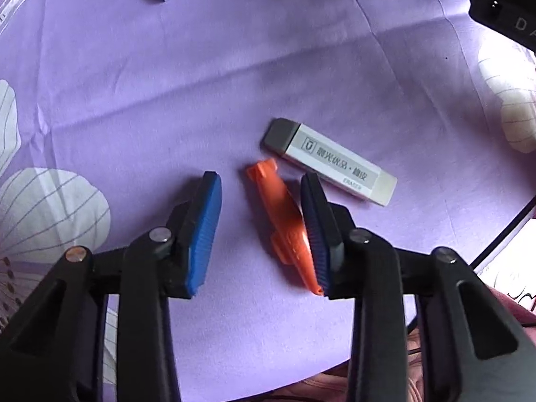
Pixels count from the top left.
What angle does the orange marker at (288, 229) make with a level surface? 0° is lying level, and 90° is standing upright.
2 degrees.
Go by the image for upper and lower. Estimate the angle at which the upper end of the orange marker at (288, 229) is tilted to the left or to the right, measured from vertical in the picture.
21 degrees left.
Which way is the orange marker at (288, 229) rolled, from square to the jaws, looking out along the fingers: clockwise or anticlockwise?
Anticlockwise.
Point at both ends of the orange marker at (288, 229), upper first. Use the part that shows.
(262, 160) and (315, 297)
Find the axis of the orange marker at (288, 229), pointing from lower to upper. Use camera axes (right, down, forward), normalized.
x=-0.35, y=-0.94, z=-0.02
